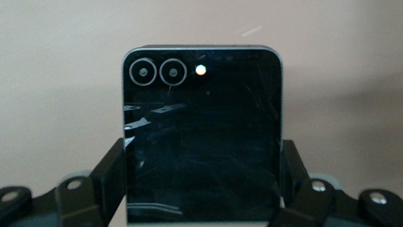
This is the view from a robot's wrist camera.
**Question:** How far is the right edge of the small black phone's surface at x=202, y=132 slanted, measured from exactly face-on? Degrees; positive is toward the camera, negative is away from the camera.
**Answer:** 2

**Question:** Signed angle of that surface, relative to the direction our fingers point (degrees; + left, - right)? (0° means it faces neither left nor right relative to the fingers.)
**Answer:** -2

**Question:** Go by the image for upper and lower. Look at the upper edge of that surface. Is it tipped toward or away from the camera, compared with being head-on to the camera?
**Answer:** Toward

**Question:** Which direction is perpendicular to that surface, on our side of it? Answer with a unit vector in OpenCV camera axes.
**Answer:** x=-0.04, y=0.25, z=-0.97

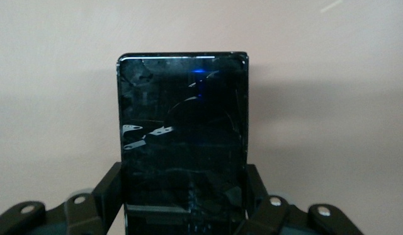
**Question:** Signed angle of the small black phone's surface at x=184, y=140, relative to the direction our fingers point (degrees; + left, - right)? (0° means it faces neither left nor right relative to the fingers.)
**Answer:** 3

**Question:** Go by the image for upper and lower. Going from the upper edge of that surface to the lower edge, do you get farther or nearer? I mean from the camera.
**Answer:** Farther

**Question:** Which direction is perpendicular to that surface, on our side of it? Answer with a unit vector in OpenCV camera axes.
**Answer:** x=-0.04, y=0.24, z=-0.97

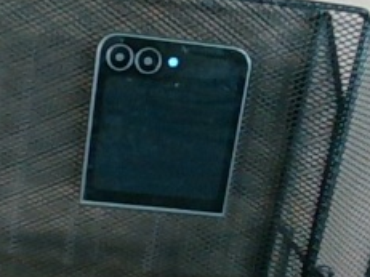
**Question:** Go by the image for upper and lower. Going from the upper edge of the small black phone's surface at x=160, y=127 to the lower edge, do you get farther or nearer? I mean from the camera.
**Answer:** Farther

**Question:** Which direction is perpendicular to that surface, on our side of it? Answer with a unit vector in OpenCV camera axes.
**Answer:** x=0.20, y=0.22, z=-0.95

